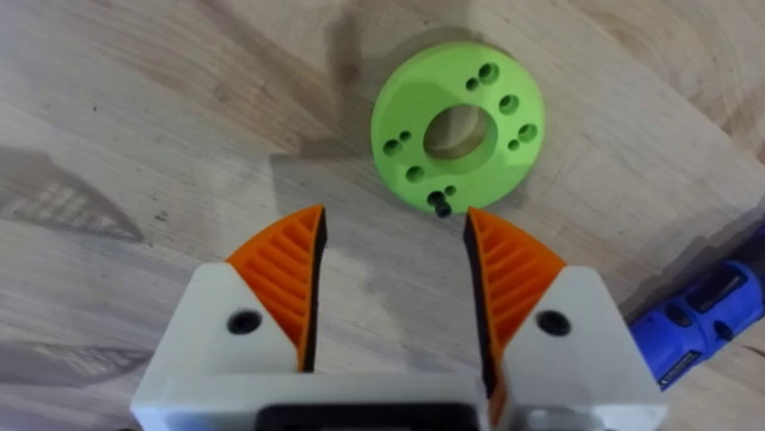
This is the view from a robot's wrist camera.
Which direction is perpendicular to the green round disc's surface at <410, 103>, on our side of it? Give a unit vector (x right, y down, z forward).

x=0.08, y=0.52, z=-0.85

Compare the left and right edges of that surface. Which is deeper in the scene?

The right edge.

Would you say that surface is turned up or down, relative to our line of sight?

Down.

